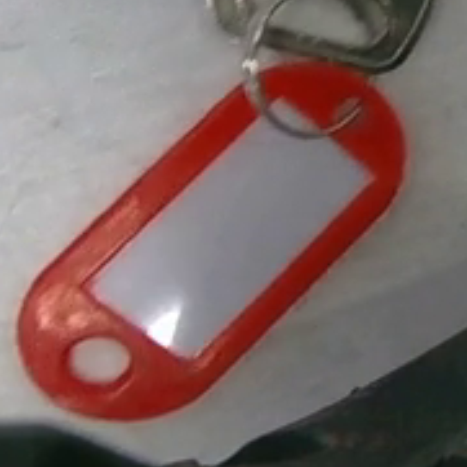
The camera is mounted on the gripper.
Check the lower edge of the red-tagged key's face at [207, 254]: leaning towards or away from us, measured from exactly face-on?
Away from us.
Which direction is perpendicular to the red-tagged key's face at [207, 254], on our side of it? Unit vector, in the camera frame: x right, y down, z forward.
[-0.03, 0.25, -0.97]
